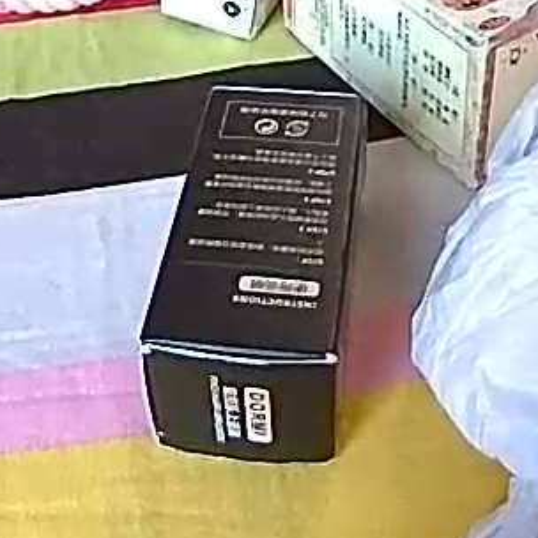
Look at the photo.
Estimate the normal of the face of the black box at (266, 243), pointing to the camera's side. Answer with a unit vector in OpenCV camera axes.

(-0.04, -0.67, -0.74)

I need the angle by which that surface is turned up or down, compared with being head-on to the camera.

up by 44 degrees

